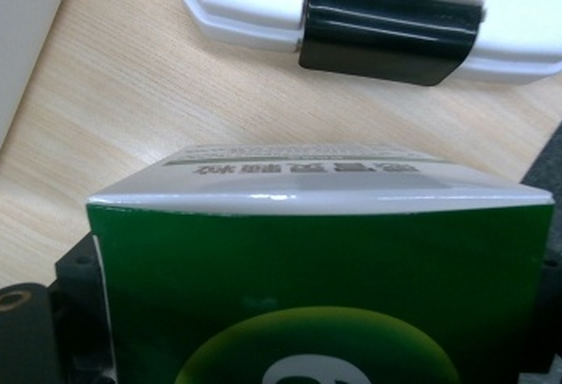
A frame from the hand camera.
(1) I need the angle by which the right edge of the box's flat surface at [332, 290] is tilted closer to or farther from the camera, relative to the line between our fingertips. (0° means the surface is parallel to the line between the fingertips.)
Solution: 0 degrees
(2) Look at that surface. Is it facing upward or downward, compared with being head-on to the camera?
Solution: down
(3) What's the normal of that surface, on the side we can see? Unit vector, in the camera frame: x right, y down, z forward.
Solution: x=0.05, y=0.26, z=-0.96
